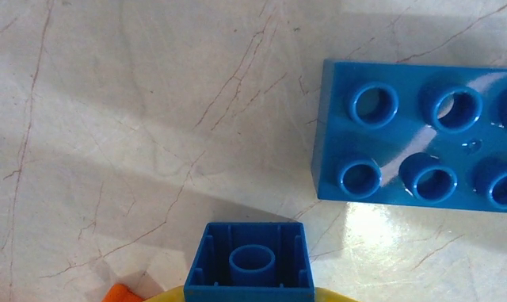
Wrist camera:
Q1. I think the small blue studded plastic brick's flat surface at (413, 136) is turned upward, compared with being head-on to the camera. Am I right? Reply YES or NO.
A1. NO

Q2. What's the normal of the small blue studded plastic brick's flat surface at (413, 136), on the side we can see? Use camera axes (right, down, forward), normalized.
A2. [-0.09, 0.23, -0.97]

